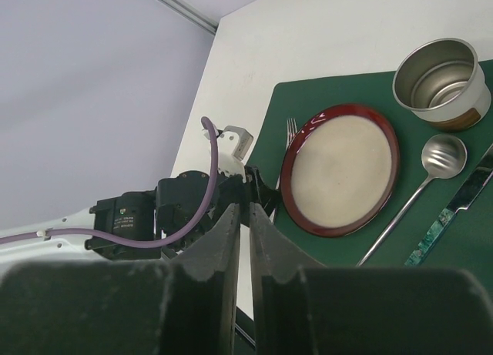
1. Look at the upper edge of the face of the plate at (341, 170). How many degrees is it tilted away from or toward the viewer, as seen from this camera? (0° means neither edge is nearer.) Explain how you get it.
Normal (right, down, forward): x=-0.75, y=-0.25, z=-0.61
Result: Away from the viewer by 18 degrees
